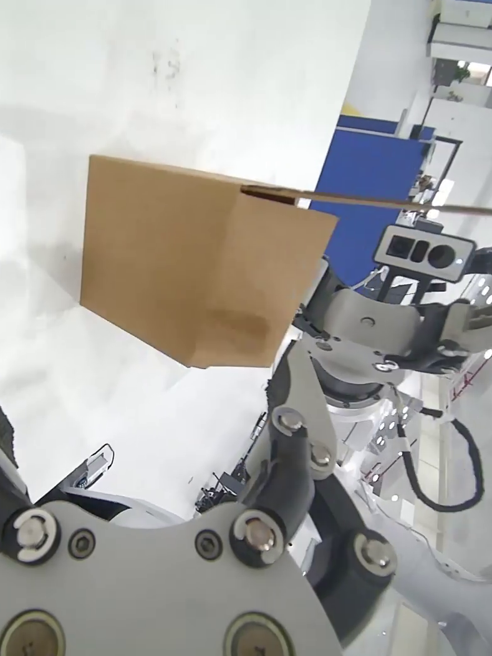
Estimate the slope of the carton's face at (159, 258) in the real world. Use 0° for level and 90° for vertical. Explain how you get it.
Normal (right, down, forward): x=-0.34, y=0.25, z=-0.90
Up: x=0.88, y=0.41, z=-0.24
Result: 89 degrees
